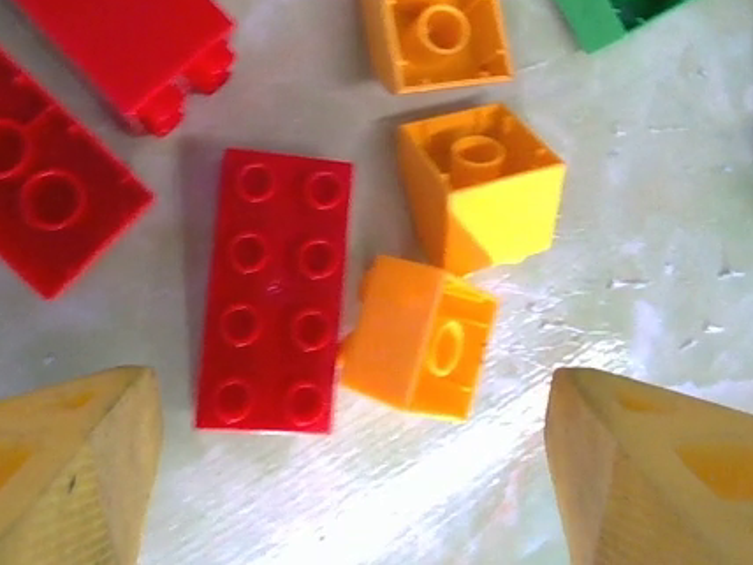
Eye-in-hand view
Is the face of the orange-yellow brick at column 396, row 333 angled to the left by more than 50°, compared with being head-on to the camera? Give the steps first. Normal (right, down, forward): [-0.52, -0.21, -0.83]
Result: no
